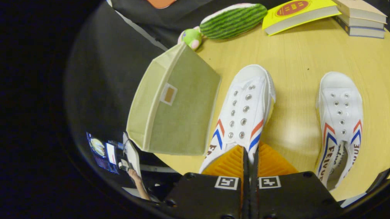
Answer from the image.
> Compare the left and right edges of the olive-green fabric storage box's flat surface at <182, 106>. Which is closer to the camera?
left
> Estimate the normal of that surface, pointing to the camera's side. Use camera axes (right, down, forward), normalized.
[0.64, 0.03, -0.76]
